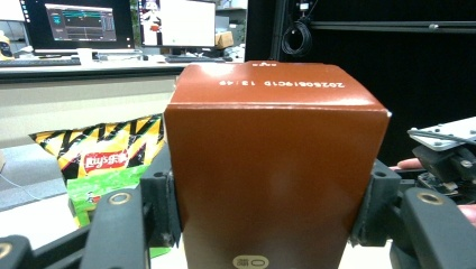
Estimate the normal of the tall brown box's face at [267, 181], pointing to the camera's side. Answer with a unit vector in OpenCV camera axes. (0.01, 0.47, -0.88)
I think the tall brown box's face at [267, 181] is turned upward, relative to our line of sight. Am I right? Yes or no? No
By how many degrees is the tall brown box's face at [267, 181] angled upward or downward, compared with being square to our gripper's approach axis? Downward by 11 degrees
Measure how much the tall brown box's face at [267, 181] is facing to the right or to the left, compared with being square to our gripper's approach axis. To the right by 1 degree
